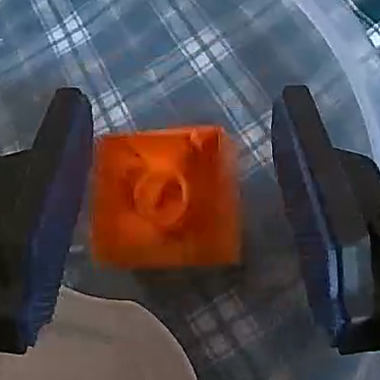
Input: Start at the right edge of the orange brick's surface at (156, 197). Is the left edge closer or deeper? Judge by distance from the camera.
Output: Deeper.
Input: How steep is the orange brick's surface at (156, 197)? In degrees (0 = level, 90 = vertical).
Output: 7°.
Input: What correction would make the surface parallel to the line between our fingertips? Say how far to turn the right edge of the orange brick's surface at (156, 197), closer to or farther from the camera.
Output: Turn it 16° farther from the camera.
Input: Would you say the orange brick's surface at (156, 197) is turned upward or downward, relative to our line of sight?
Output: Upward.
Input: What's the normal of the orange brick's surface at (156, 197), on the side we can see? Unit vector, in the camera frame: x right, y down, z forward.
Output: [-0.26, -0.29, -0.92]
